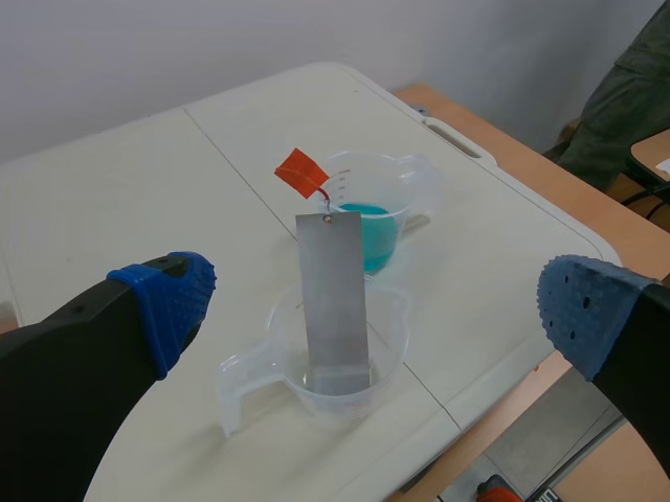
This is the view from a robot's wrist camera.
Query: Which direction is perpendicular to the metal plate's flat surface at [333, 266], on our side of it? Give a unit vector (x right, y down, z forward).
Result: x=0.06, y=0.21, z=-0.98
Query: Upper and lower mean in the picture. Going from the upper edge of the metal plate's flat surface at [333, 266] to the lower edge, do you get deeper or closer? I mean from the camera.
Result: Deeper.
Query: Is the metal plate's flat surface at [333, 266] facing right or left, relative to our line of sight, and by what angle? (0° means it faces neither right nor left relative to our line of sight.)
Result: 3° right.
